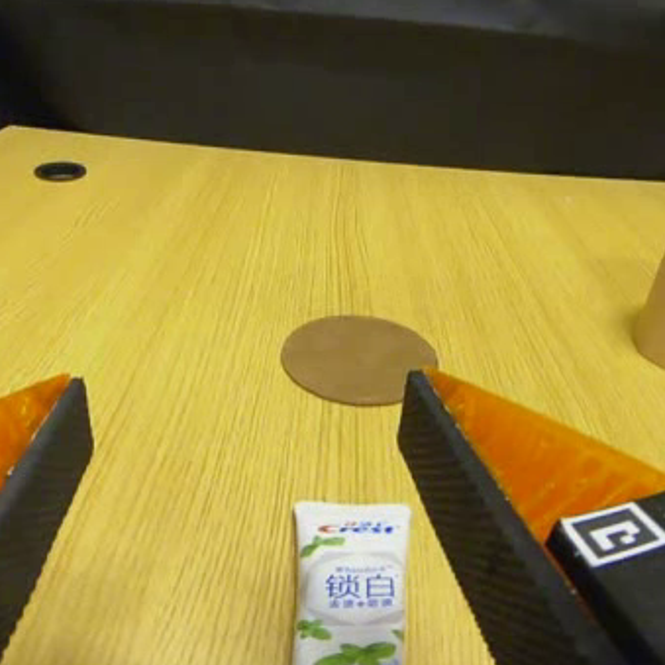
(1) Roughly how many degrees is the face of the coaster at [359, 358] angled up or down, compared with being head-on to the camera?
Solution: Up by 51 deg
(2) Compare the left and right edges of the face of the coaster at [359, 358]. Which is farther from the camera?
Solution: The right edge
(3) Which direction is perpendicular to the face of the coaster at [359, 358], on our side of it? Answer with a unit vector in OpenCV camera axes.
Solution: [0.13, -0.80, -0.59]
